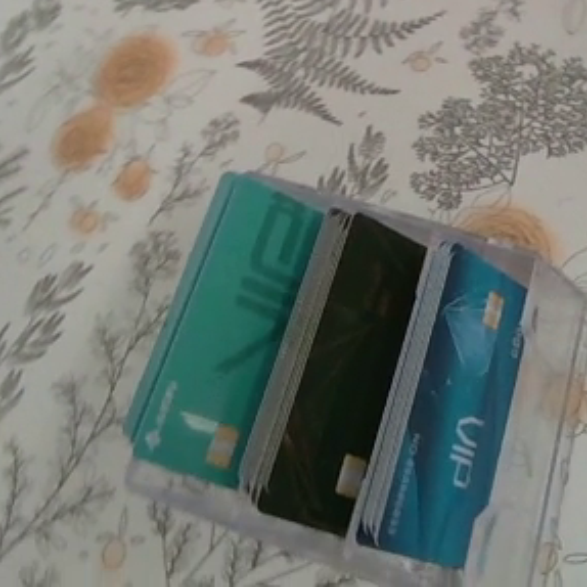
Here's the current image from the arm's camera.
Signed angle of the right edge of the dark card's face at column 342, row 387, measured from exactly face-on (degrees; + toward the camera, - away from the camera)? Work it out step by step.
Normal (right, down, forward): x=0.45, y=-0.01, z=-0.89
Result: -30
